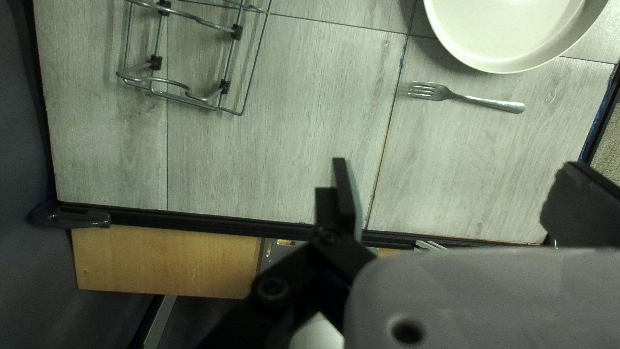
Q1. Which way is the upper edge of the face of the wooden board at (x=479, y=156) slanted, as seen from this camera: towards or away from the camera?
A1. Towards

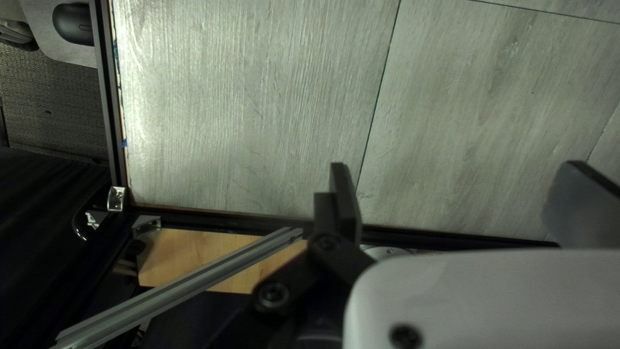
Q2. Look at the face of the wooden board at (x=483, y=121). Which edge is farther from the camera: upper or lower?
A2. Lower

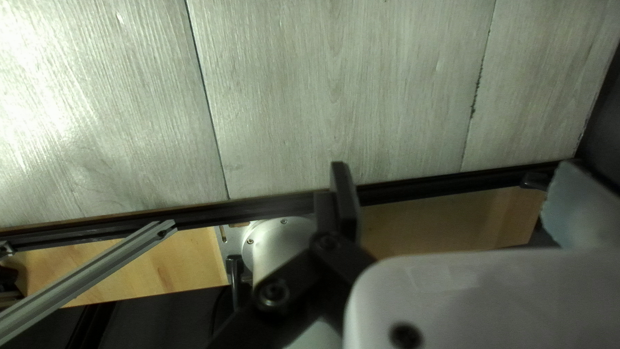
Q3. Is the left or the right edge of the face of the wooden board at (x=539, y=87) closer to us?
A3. Left

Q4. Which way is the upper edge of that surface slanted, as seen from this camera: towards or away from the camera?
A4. Towards

